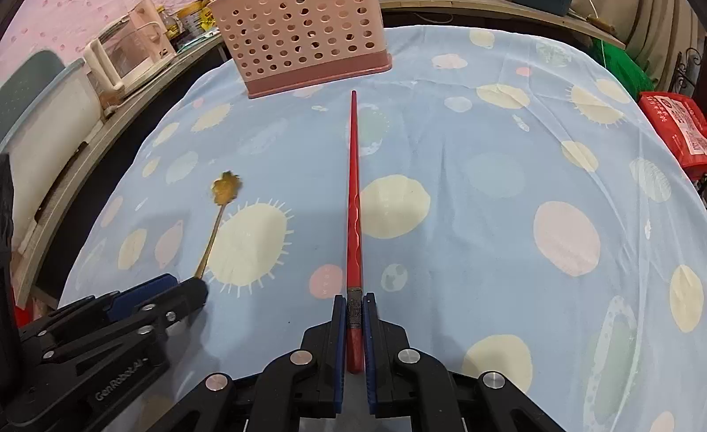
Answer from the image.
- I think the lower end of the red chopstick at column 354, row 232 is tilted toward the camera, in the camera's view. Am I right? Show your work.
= Ends: lower column 355, row 373; upper column 353, row 90
Axis, upper to lower (right, down, forward): x=0.00, y=0.77, z=-0.64
Result: Yes.
